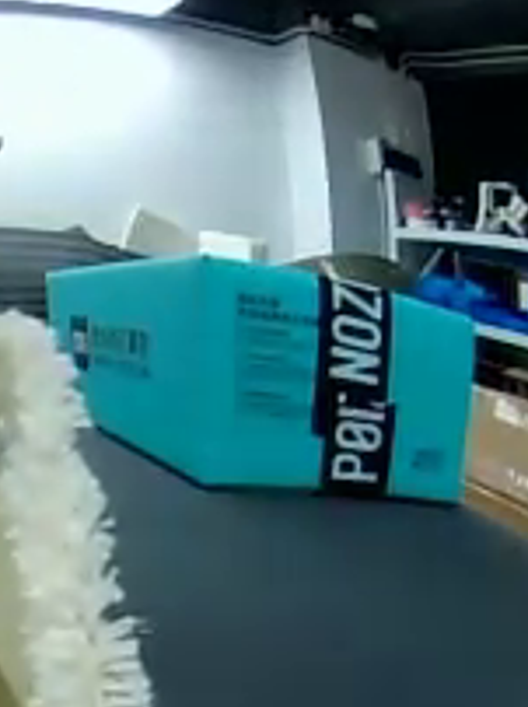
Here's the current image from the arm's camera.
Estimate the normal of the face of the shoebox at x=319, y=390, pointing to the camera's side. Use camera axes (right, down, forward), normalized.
[0.50, 0.11, -0.86]
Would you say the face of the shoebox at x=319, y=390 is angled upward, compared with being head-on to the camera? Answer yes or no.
No.
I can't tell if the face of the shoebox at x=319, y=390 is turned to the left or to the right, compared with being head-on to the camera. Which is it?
To the right.
